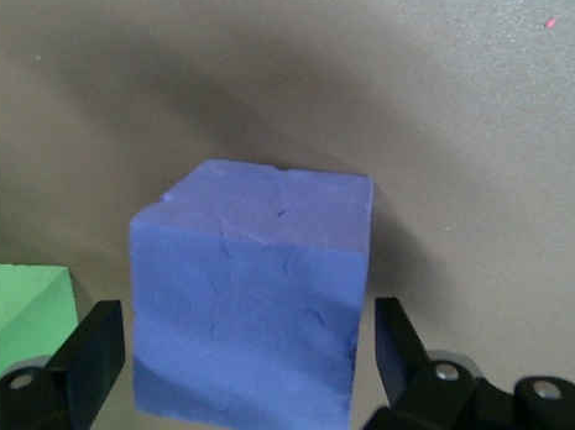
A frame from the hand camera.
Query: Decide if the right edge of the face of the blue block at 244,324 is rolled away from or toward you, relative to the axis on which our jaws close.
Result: toward me
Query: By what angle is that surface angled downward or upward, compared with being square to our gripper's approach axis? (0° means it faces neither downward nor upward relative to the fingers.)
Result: downward by 4 deg
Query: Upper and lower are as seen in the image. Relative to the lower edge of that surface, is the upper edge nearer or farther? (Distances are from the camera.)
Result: nearer
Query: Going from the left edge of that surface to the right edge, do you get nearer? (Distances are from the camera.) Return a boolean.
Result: true
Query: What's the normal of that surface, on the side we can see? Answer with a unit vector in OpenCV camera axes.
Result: [-0.17, 0.35, -0.92]
